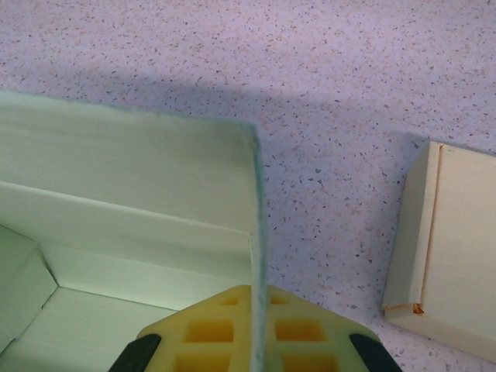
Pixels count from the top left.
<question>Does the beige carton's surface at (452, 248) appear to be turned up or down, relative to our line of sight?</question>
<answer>up</answer>
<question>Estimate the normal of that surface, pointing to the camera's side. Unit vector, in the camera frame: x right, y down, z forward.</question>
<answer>(-0.10, -0.46, -0.88)</answer>
